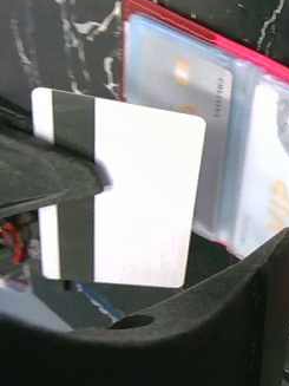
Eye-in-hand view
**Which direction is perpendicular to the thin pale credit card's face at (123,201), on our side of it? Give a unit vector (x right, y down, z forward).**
[-0.19, 0.53, -0.83]

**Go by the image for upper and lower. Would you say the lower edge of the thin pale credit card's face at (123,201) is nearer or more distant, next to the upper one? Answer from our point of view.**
more distant

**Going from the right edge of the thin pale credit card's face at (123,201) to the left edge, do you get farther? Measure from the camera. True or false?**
true

